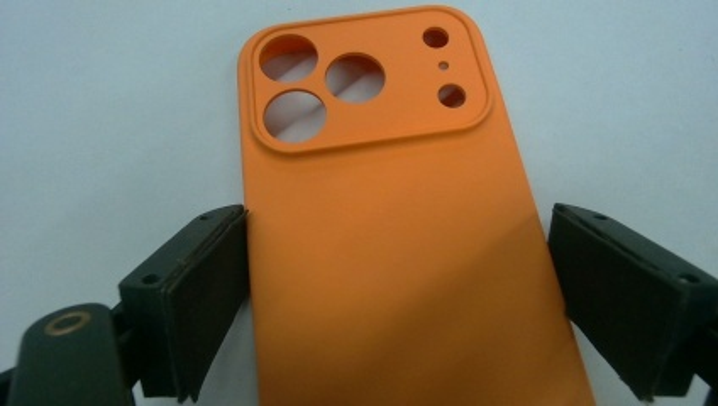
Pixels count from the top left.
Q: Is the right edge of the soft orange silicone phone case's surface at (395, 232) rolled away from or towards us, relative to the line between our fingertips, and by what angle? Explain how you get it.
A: Normal (right, down, forward): x=-0.01, y=-0.25, z=-0.97
Line between the fingertips: x=1.00, y=0.00, z=0.00
Result: 1 deg towards.
